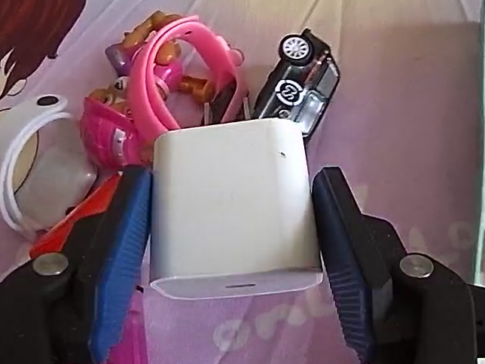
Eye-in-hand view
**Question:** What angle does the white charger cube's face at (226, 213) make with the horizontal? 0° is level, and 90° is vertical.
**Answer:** 9 degrees

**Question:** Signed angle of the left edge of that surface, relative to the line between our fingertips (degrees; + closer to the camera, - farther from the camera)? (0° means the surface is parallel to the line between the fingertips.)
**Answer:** -6

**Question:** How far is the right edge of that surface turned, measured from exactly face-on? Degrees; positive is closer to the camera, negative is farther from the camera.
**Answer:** 6

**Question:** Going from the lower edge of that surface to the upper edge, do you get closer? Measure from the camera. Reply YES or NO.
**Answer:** NO

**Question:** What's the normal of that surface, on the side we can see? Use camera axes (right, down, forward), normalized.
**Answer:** x=-0.07, y=-0.40, z=-0.91

